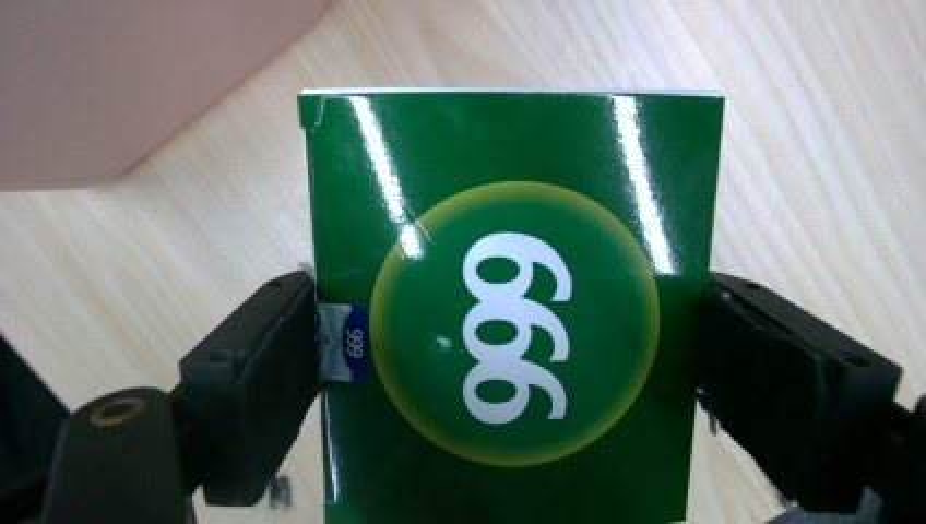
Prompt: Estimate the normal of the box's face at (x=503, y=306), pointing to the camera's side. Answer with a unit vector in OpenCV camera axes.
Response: [-0.02, 0.17, -0.98]

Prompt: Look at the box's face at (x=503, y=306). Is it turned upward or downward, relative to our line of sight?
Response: down

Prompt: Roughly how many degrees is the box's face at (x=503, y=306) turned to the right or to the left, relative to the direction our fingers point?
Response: 2 deg left

